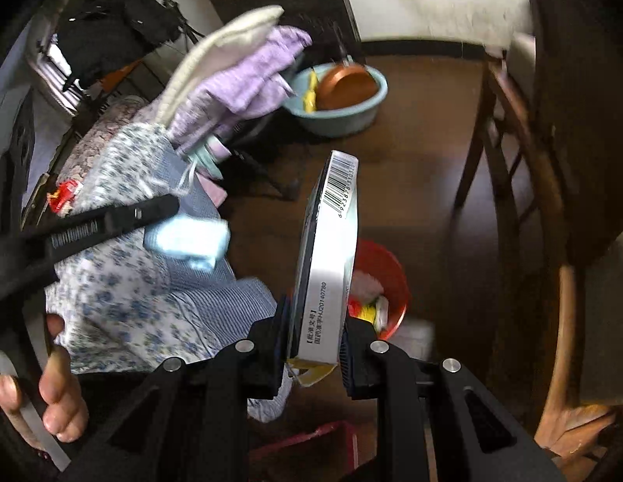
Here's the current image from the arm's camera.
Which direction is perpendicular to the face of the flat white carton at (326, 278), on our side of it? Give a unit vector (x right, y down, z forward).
(0.22, -0.39, -0.90)
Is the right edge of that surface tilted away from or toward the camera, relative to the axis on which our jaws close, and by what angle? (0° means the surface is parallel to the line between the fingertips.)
13° away
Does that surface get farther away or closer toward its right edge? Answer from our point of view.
Farther away
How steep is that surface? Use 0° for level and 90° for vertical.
31°
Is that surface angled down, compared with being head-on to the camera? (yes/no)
No
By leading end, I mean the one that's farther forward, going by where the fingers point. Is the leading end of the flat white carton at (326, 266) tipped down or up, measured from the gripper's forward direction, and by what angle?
50° up
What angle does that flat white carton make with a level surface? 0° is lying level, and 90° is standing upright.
3°
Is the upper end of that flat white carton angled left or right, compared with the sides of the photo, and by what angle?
9° right
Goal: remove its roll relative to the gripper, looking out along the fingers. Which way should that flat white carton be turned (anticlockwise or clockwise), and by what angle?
Turn it 13° anticlockwise
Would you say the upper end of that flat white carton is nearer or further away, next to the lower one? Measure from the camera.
Further away
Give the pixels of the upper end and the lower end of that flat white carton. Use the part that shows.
(343, 151) and (306, 379)
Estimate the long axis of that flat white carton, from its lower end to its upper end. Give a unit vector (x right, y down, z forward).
(0.17, -0.89, 0.42)
